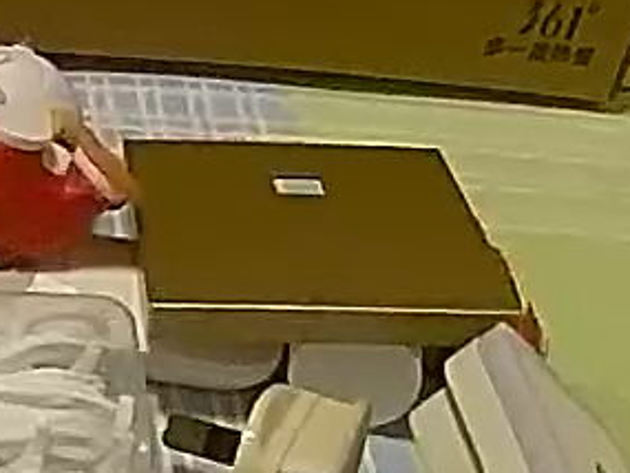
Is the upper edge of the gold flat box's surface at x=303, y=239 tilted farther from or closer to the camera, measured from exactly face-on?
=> Farther from the camera.
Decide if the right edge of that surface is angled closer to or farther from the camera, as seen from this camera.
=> Farther from the camera.
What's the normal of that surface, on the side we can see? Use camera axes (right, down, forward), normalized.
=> [0.12, -0.87, -0.47]
